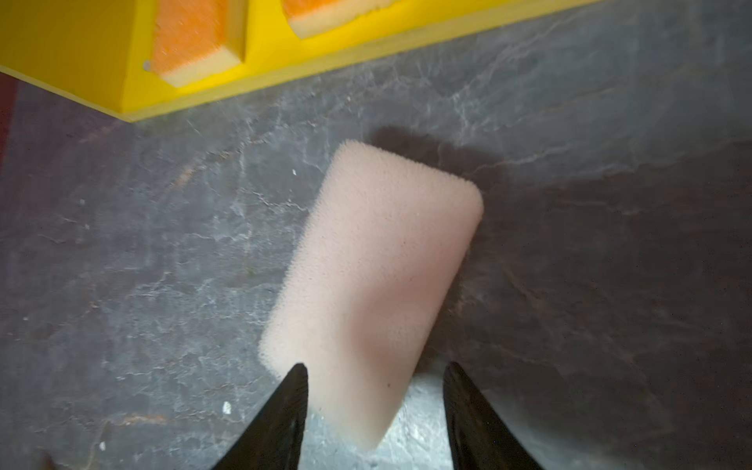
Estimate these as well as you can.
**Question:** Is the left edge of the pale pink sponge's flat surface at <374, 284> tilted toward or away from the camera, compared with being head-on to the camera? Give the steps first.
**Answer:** Normal (right, down, forward): [-0.32, -0.07, -0.95]
Result: away from the camera

